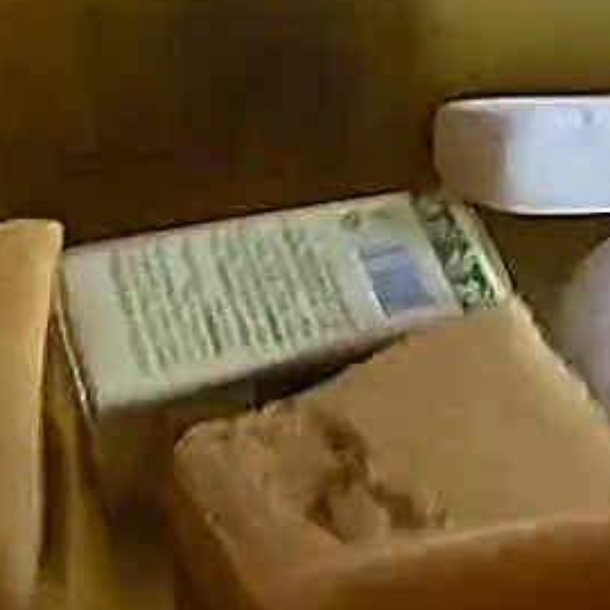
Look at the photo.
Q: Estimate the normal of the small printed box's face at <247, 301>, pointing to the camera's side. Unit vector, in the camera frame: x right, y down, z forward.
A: (0.06, -0.64, -0.77)
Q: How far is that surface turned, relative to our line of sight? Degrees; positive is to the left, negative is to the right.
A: -2
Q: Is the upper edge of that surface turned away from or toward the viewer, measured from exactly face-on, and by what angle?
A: away by 40 deg
